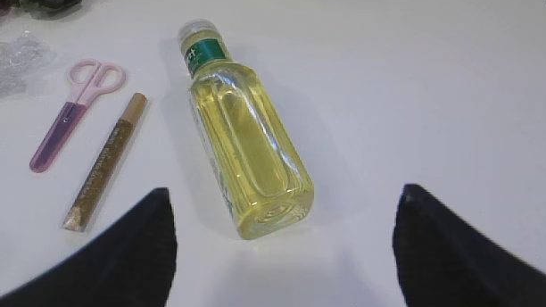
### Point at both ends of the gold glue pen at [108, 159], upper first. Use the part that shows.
[141, 94] and [71, 230]

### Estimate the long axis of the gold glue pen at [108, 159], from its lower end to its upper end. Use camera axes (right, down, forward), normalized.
[0.21, -0.84, 0.51]

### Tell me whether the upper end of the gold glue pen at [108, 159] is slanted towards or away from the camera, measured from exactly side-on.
Away.

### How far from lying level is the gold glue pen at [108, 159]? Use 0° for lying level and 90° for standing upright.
0°.

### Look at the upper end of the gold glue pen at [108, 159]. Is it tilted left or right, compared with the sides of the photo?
Right.

